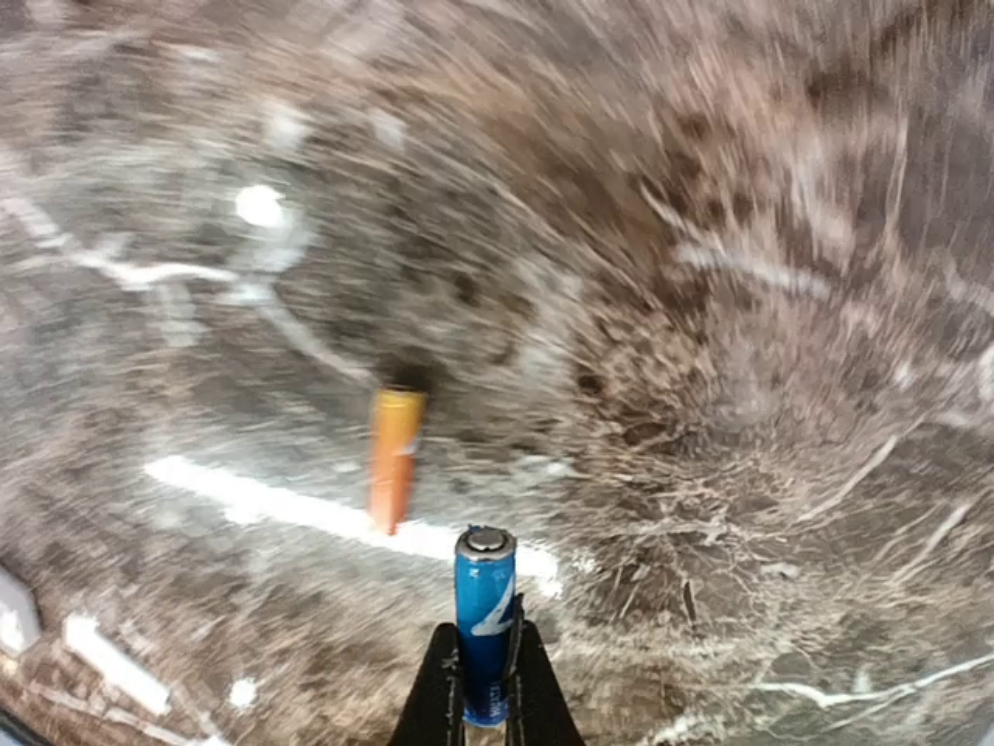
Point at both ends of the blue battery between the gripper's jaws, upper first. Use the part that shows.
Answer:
x=486, y=527 and x=482, y=726
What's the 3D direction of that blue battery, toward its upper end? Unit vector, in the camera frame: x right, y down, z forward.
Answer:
(0.02, -0.99, -0.16)
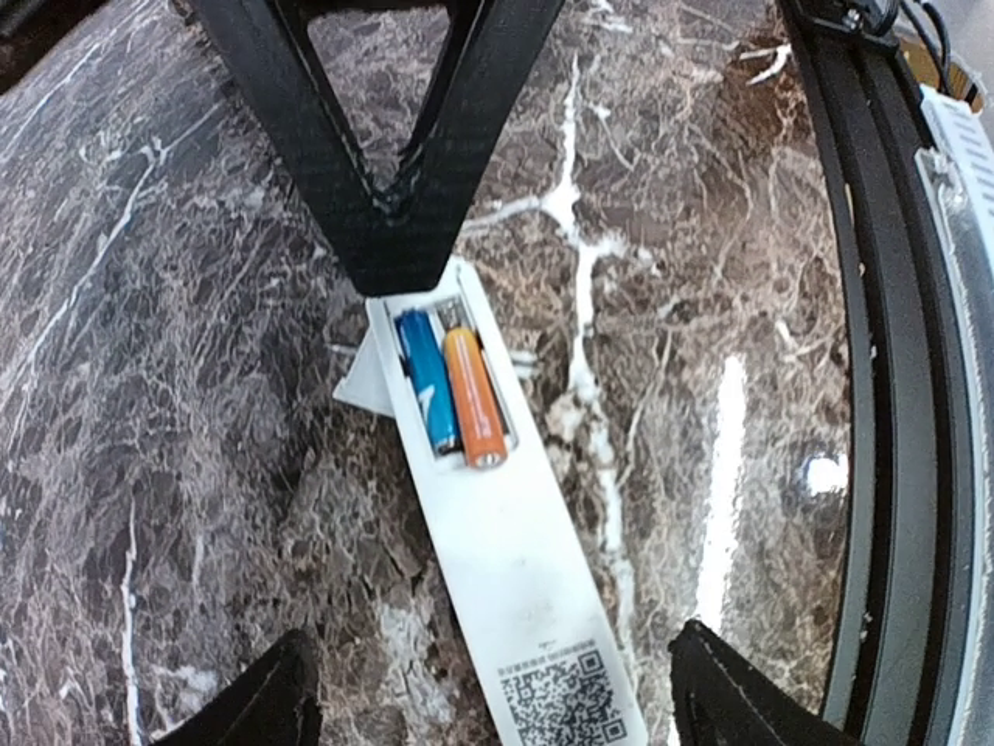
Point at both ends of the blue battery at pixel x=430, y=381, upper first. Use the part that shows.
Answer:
x=409, y=310 and x=450, y=452
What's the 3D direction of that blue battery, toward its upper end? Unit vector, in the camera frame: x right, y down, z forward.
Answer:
(-0.30, -0.84, 0.45)
